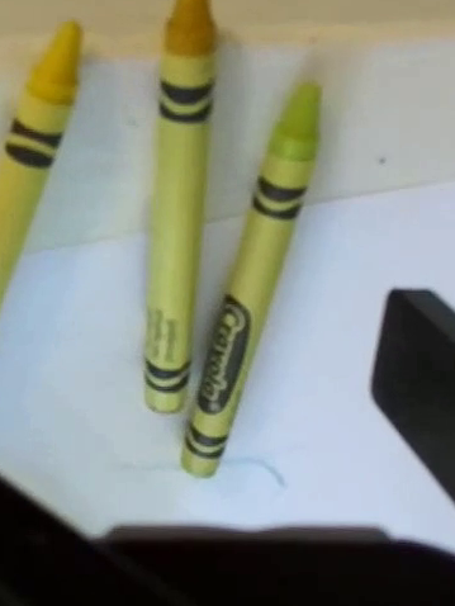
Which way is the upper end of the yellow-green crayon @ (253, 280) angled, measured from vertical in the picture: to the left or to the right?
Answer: right
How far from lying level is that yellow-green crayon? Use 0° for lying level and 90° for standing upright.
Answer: 2 deg
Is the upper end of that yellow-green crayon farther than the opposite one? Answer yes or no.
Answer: no
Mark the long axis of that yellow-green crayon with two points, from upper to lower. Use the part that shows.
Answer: (311, 82) and (195, 474)
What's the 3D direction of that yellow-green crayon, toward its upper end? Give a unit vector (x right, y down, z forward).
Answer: x=0.23, y=-0.80, z=-0.55
